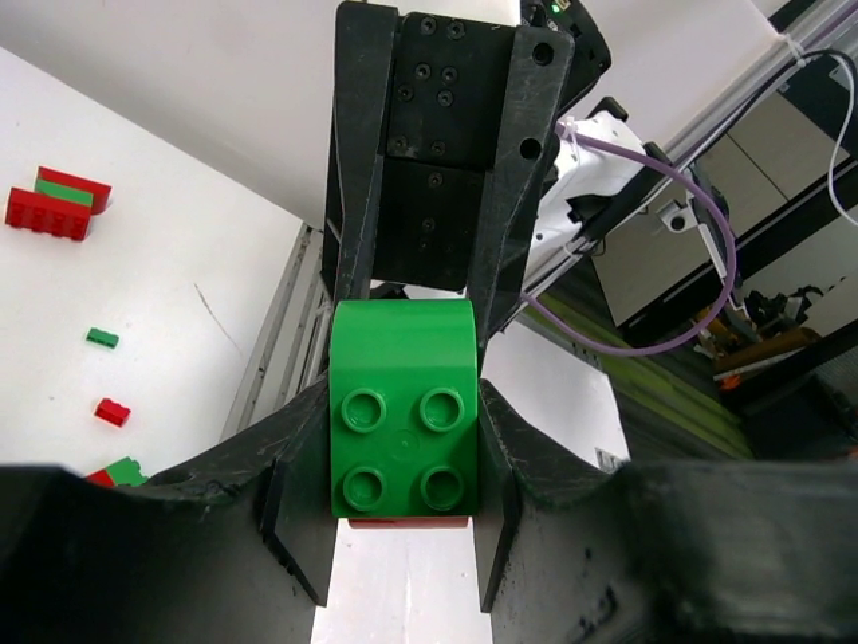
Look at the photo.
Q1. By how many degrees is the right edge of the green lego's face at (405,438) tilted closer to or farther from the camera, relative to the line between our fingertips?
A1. 1 deg closer to the camera

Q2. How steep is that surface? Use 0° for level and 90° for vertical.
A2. 55 deg

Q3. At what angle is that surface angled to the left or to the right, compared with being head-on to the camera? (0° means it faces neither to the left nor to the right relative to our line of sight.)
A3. 3 deg to the left

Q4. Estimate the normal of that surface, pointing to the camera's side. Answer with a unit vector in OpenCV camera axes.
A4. [-0.02, -0.05, -1.00]

